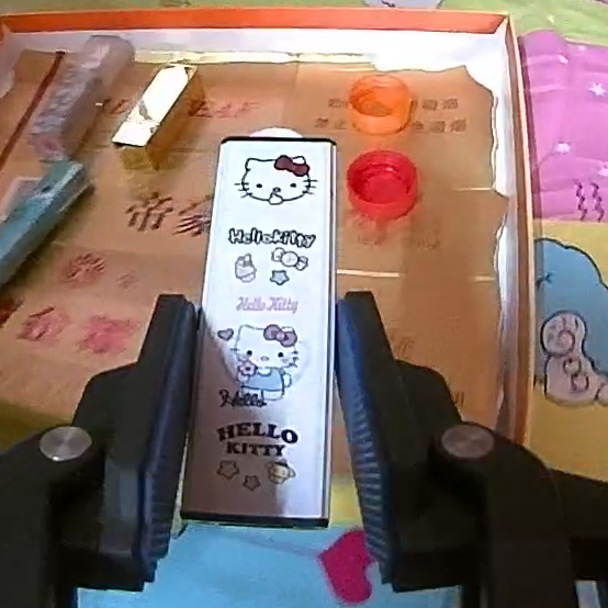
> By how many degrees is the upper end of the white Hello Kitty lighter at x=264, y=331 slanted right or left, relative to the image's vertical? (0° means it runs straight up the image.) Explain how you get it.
Ends: upper x=274, y=136; lower x=255, y=524
Result: 3° right
